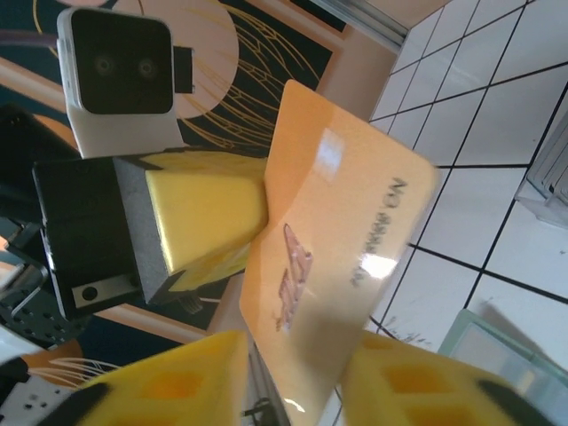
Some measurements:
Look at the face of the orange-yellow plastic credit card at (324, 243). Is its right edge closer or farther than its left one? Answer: Closer.
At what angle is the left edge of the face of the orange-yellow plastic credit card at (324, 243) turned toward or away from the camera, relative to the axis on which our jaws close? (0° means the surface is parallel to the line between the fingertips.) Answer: Away by 60°.
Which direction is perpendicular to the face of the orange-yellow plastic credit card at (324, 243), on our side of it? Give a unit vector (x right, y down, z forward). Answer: [-0.87, 0.02, -0.49]
